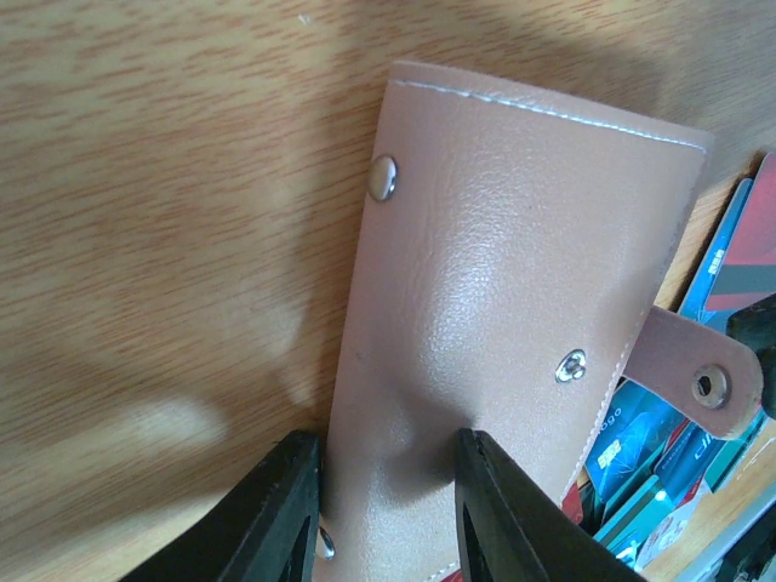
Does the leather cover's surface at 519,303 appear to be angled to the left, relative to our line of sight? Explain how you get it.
Normal (right, down, forward): x=0.50, y=0.41, z=-0.76
Result: No.

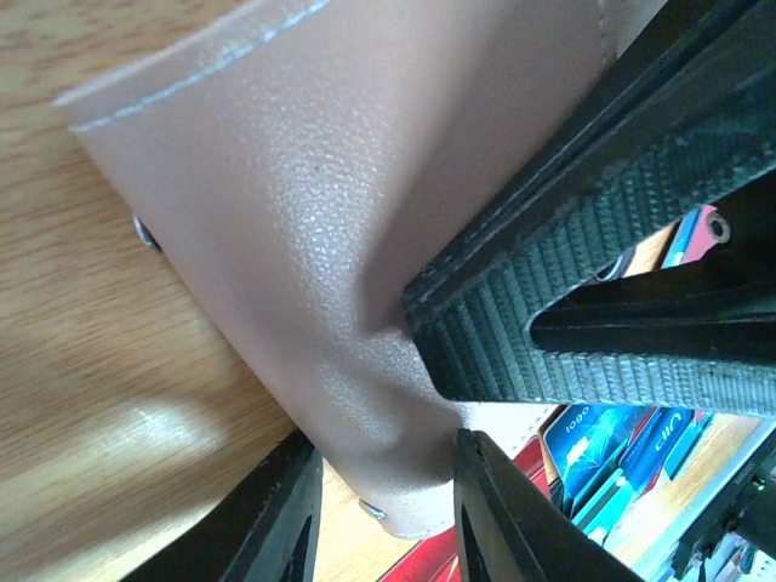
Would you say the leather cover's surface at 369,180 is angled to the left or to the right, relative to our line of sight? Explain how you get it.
Normal (right, down, forward): x=0.36, y=0.36, z=-0.86
Result: Right.

